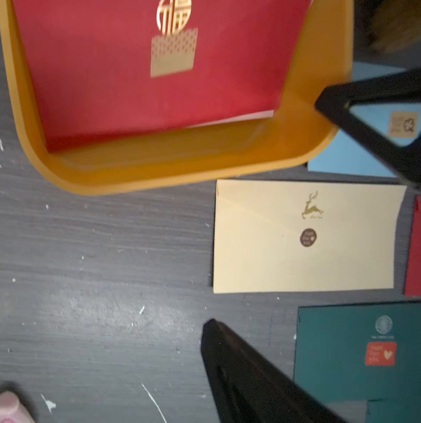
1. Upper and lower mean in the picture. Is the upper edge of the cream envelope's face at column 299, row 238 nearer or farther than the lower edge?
nearer
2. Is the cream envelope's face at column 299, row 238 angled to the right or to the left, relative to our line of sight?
to the right
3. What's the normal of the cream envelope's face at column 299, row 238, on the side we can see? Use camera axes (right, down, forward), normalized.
x=0.55, y=0.09, z=-0.83
